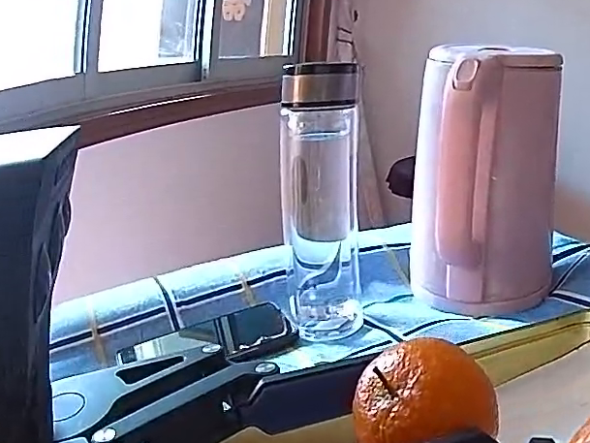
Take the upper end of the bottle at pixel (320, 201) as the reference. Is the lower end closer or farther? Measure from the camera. farther
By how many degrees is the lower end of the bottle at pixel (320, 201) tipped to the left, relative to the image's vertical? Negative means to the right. -3
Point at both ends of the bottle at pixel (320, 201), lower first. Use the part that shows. (334, 340) and (319, 62)
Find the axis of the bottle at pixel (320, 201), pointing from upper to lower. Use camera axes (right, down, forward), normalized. x=0.10, y=0.97, z=0.21
